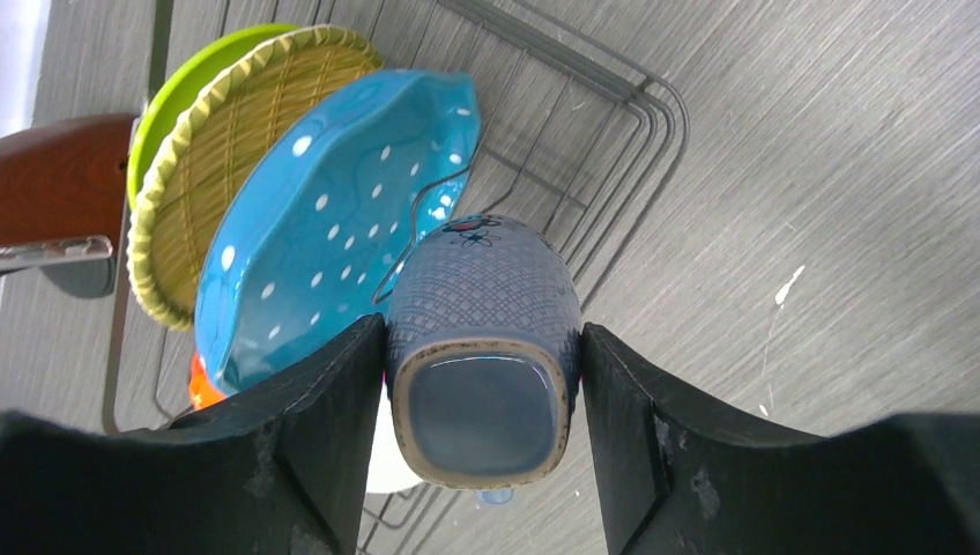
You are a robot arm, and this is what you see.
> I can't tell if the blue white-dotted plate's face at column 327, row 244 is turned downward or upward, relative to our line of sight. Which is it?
downward
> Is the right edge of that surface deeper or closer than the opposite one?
deeper
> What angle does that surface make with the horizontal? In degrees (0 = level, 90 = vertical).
89°
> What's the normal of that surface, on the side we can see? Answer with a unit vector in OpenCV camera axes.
(0.84, 0.54, -0.10)
